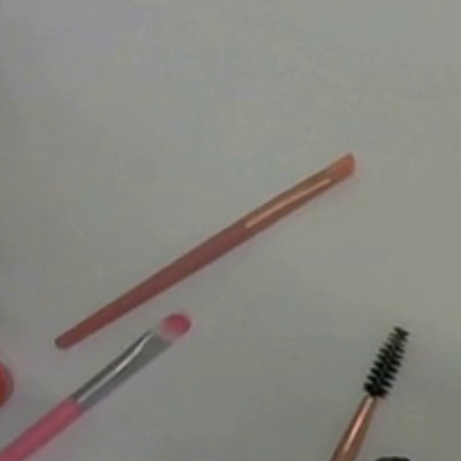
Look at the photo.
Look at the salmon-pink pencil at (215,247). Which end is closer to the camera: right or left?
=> Right
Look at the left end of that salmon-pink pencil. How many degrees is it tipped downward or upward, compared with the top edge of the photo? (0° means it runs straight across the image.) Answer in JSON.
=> {"direction": "down", "degrees": 32}
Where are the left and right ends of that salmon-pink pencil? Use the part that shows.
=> (58,346) and (355,159)
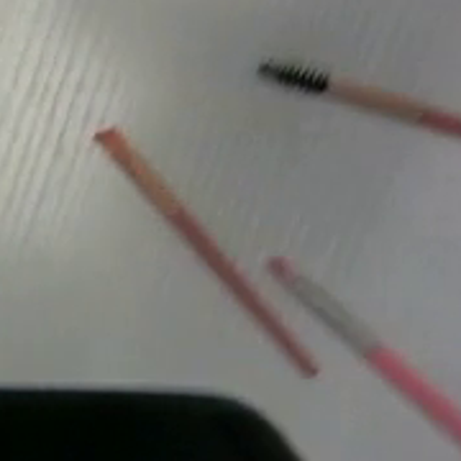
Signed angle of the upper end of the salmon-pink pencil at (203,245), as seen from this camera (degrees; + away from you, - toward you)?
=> -6
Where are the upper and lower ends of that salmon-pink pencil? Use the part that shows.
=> (103,128) and (314,374)
